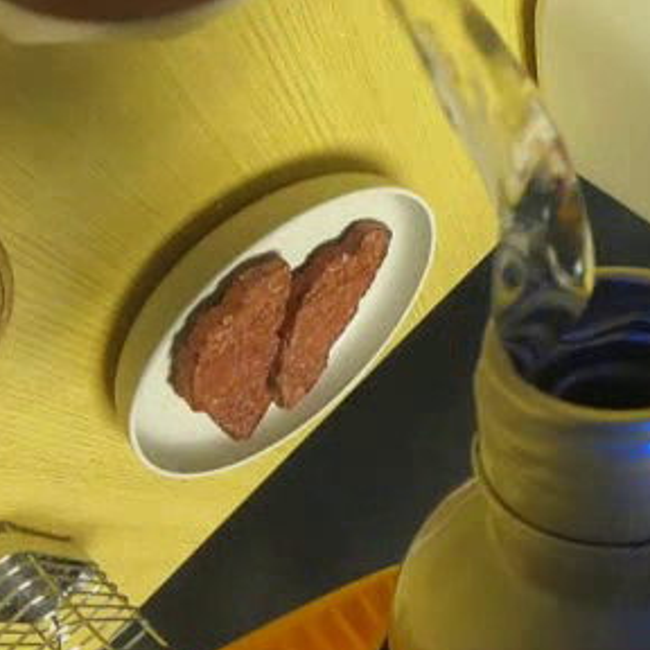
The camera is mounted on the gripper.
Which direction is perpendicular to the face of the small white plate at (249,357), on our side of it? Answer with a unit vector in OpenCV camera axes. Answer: [0.69, 0.57, -0.45]
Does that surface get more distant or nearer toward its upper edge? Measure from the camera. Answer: Nearer
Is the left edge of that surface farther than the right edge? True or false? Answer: False
